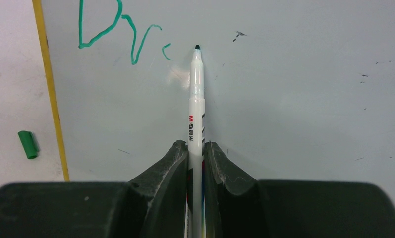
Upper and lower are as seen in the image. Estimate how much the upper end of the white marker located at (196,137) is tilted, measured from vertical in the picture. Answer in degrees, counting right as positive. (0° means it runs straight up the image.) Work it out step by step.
Ends: upper (197,44); lower (195,237)
Result: 0
